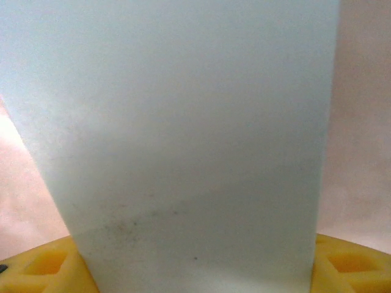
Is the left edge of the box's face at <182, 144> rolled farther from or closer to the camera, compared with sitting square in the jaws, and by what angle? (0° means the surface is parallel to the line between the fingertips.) Farther from the camera by 1 degree
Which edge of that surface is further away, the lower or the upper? The lower edge
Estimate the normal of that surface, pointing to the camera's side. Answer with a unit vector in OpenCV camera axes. x=-0.02, y=0.37, z=-0.93
